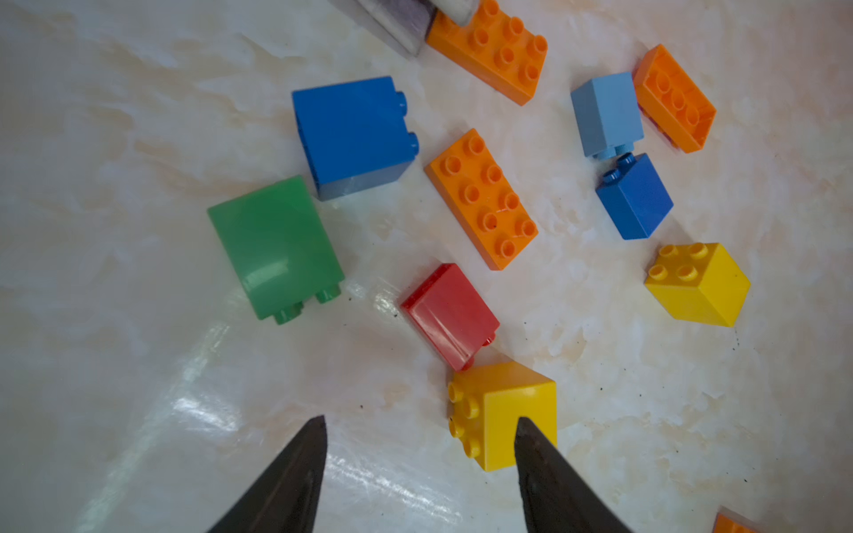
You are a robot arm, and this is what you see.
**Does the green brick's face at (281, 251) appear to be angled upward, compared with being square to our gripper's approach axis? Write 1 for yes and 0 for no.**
1

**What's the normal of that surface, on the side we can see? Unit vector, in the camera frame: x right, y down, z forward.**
x=0.33, y=0.02, z=-0.94

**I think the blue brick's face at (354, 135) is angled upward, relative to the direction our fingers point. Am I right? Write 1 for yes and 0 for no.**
1

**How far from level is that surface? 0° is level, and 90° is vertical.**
1°

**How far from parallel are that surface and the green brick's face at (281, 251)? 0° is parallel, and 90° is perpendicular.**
1°

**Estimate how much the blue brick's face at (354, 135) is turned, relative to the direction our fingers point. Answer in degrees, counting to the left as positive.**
-21

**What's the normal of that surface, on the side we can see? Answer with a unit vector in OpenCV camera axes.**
x=0.34, y=0.02, z=-0.94

